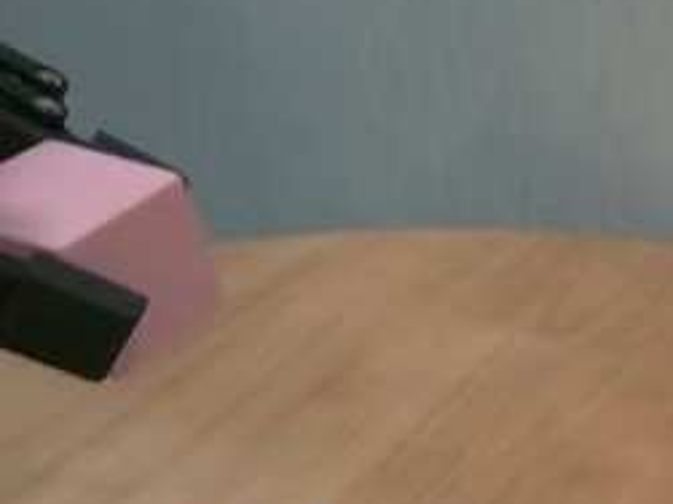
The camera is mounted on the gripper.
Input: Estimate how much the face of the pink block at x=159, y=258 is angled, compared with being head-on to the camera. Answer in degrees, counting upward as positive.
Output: -6
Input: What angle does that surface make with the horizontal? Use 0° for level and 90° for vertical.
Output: 84 degrees
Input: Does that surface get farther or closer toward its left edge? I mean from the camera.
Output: closer
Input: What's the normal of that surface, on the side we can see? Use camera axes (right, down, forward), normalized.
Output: [0.74, 0.08, -0.66]
